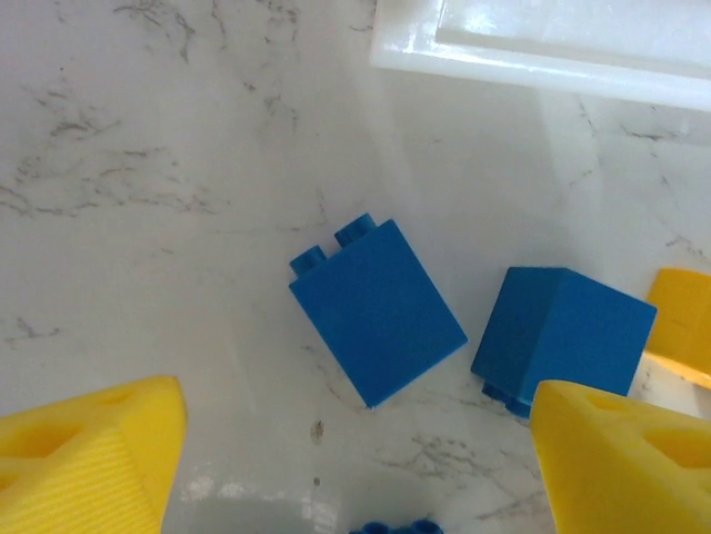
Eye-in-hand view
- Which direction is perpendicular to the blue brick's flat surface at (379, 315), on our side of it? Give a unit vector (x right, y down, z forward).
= [0.08, 0.02, -1.00]
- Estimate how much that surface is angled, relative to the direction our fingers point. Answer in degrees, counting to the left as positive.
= -6
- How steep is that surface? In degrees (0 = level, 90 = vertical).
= 3°.
